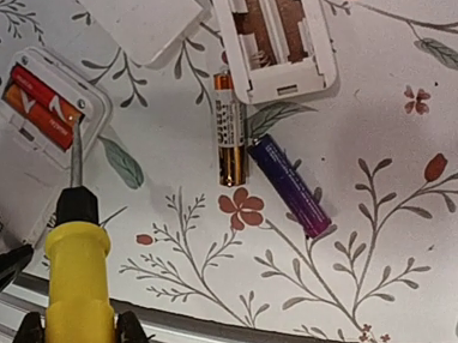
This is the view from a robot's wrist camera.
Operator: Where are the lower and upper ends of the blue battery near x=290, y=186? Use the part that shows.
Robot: x=321, y=234 and x=257, y=139
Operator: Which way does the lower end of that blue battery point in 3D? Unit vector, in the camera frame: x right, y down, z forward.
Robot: x=0.58, y=0.81, z=0.06
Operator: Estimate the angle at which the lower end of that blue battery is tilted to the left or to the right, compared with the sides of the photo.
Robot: 34° to the right
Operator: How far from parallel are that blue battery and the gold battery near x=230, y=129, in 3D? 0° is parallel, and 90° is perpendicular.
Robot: 32°
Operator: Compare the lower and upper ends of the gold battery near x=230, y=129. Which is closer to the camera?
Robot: the upper end
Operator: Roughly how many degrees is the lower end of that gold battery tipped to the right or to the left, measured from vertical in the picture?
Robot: 6° to the right
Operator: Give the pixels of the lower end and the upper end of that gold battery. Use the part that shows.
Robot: x=235, y=186 and x=223, y=72
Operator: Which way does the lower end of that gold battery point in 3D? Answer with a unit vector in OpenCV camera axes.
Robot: x=0.09, y=0.96, z=0.28
